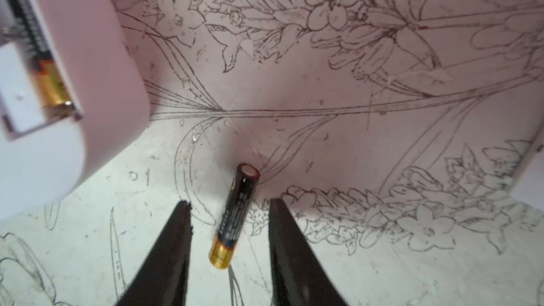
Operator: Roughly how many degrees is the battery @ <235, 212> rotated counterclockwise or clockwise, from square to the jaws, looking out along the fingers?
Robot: 18° CW.
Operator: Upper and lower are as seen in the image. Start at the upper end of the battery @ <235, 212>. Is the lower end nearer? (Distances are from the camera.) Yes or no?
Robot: No.
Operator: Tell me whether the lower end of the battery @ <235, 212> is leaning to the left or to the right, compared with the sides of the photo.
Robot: Left.
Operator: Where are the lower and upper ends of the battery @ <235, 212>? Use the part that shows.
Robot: <217, 267> and <251, 165>
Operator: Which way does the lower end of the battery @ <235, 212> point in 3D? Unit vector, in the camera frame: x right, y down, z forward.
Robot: [-0.34, 0.86, 0.37]
